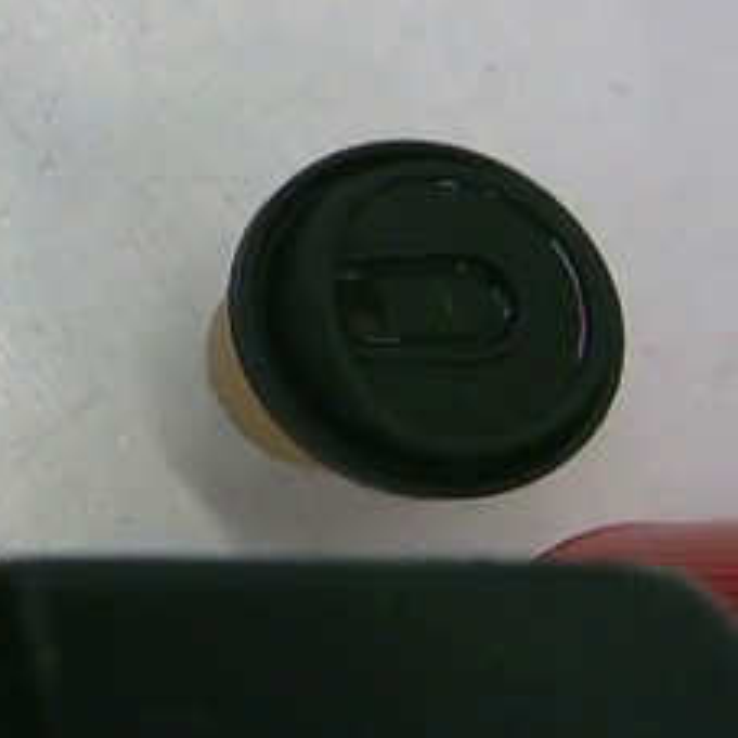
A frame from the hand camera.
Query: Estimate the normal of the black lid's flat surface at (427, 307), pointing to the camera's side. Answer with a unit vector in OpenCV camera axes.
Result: [0.38, -0.18, -0.91]
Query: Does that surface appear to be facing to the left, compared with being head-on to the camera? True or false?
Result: False
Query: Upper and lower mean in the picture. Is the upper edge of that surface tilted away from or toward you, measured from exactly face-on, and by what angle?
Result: 14° away
